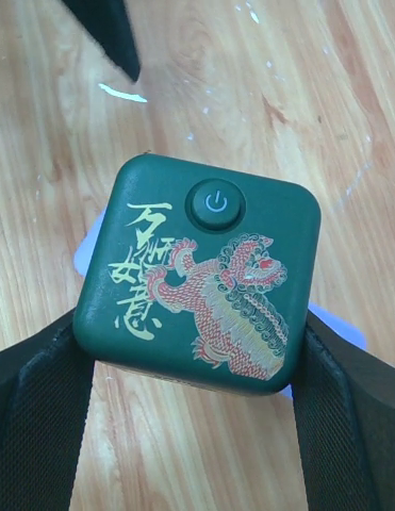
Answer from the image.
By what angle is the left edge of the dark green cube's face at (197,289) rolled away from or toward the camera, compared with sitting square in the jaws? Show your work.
Normal (right, down, forward): x=-0.01, y=-0.30, z=-0.95
Line between the fingertips: x=1.00, y=0.00, z=-0.03
Result: 1 degree toward the camera

